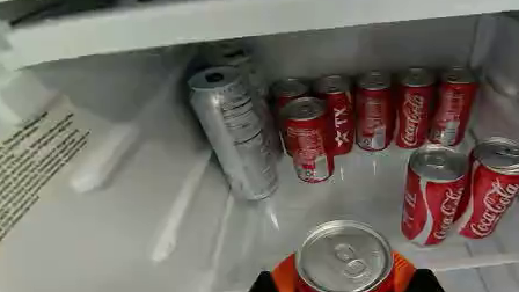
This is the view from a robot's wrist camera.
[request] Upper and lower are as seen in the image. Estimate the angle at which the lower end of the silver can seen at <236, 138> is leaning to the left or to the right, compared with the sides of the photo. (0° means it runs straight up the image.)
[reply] Right by 23°.
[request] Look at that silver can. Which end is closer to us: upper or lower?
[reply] Upper.
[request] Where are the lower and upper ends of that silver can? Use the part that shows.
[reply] <262, 198> and <207, 69>
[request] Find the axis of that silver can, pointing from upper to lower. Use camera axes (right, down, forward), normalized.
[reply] x=0.27, y=0.82, z=0.50
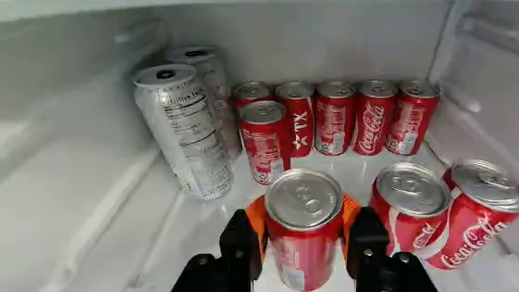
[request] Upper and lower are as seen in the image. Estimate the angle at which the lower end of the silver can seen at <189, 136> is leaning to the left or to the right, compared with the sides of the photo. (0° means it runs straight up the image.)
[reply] Right by 25°.
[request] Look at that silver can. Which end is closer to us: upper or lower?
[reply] Upper.
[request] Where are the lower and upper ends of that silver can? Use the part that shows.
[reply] <217, 196> and <157, 66>
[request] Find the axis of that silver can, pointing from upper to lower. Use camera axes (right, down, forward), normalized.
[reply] x=0.17, y=0.80, z=0.57
